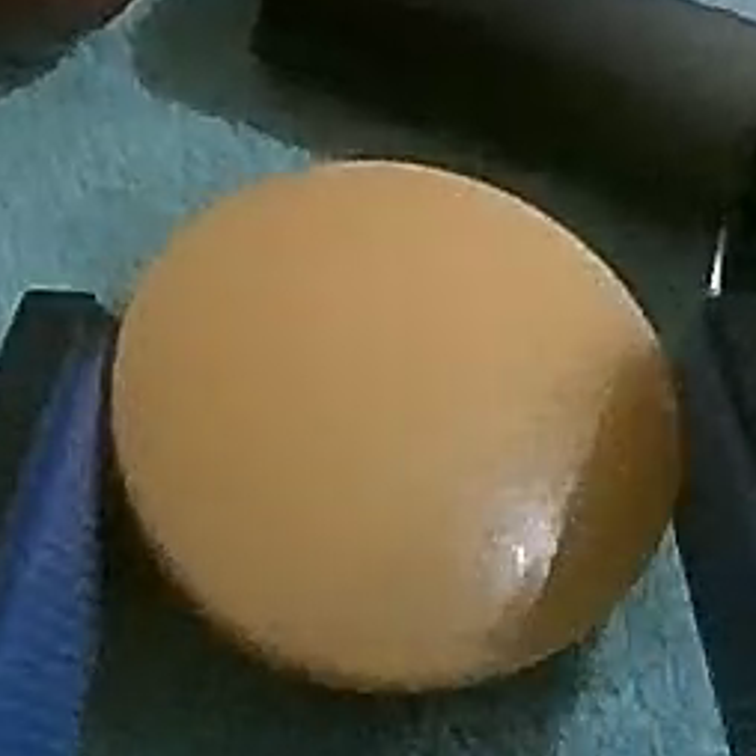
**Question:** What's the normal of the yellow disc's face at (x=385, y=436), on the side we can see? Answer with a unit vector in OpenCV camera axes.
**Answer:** (0.17, -0.34, -0.93)

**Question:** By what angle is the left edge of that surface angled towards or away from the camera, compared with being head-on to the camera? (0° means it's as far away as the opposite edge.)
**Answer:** towards by 11°

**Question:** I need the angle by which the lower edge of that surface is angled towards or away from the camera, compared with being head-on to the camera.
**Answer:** towards by 18°

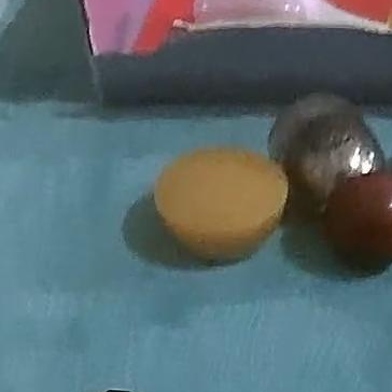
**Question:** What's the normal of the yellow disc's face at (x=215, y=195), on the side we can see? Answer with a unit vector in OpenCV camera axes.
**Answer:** (-0.06, -0.71, -0.70)

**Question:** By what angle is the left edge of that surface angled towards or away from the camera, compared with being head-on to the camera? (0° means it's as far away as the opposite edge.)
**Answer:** away by 3°

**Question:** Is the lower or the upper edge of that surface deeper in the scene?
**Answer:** upper

